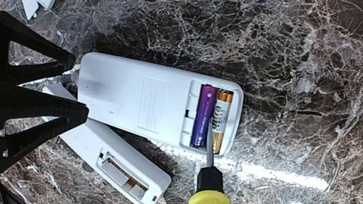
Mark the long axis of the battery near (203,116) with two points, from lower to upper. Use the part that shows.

(196,147) and (211,85)

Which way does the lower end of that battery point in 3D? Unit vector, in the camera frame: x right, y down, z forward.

(-0.20, 0.95, 0.25)

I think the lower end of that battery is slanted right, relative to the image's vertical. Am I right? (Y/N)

N

